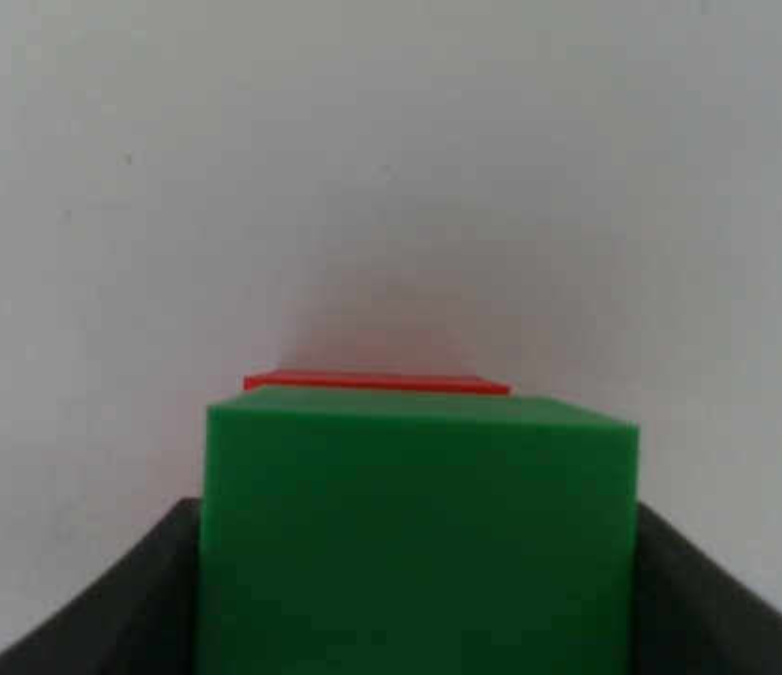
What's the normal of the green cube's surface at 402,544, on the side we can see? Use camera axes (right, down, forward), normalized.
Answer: [0.04, -0.06, -1.00]
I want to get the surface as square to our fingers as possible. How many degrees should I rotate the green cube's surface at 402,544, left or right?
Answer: 0°
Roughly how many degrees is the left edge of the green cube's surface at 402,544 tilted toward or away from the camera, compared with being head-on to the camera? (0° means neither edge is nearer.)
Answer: toward by 3°
